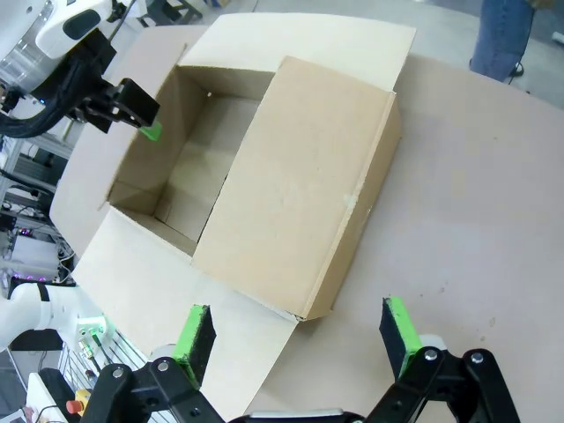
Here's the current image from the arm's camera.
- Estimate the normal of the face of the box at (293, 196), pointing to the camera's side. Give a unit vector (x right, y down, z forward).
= [-0.11, -0.10, -0.99]
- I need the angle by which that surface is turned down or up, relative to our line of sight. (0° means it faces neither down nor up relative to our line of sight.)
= 9 degrees up
